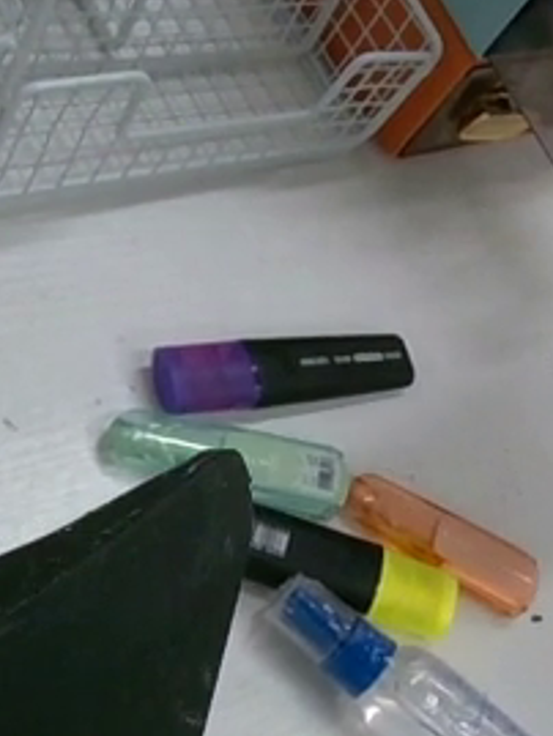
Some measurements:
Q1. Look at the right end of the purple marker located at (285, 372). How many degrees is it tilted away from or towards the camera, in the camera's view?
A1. 31 deg away.

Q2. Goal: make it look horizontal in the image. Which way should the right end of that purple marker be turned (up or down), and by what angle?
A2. Turn it 5 deg down.

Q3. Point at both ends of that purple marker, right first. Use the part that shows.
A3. (411, 361) and (152, 383)

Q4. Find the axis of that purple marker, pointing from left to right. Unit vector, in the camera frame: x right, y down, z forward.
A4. (0.86, -0.07, 0.50)

